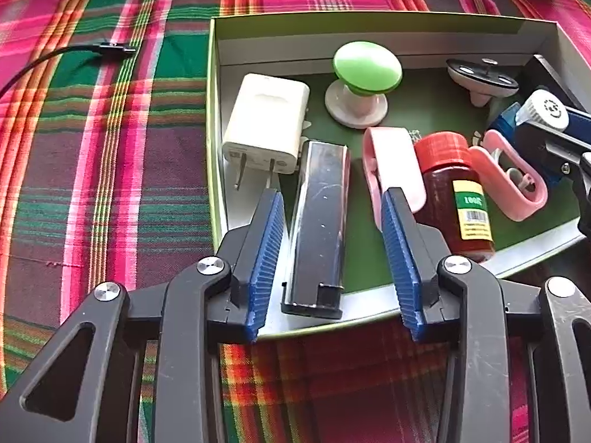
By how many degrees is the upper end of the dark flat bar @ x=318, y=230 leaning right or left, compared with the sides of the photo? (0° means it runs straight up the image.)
right by 6°
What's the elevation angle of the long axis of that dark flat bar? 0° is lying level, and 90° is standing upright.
2°
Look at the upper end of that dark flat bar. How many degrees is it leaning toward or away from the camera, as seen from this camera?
away by 22°
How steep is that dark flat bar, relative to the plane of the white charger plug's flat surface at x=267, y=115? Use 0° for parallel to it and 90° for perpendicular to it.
3°
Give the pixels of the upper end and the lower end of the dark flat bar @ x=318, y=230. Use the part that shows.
x=327, y=142 and x=309, y=318
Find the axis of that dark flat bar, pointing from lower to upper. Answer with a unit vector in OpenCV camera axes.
x=0.13, y=-0.92, z=0.37
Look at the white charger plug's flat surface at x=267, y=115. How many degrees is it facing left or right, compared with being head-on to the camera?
0°
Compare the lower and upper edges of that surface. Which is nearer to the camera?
lower
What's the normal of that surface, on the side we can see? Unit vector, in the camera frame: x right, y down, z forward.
x=0.06, y=-0.31, z=-0.95
